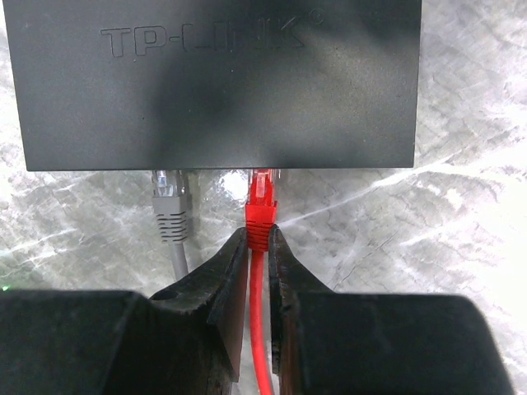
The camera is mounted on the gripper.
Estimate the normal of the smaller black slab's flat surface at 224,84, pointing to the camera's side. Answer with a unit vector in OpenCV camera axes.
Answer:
x=-0.13, y=0.17, z=-0.98
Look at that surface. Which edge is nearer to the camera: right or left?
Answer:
Right.
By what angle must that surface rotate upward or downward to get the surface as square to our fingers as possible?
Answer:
Turn it 41 degrees down.
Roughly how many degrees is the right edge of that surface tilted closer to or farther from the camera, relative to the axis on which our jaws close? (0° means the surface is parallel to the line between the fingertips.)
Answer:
5 degrees closer.
